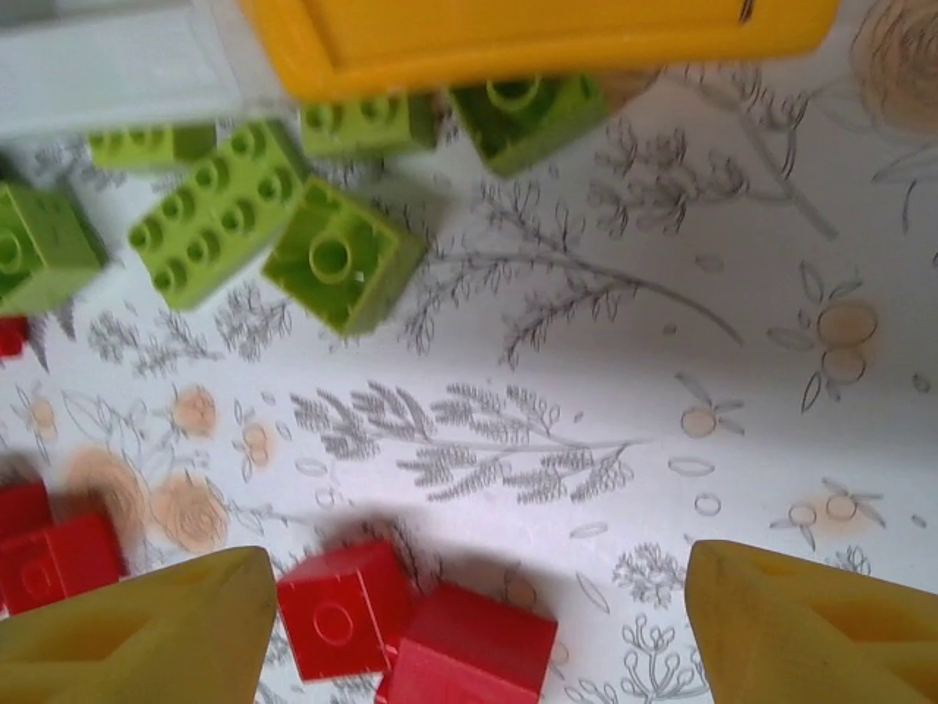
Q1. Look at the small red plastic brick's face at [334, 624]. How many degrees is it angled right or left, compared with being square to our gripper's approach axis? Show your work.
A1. Normal (right, down, forward): [-0.23, 0.17, -0.96]
Fingers: [0.00, -0.42, 0.91]
Result: 14° left

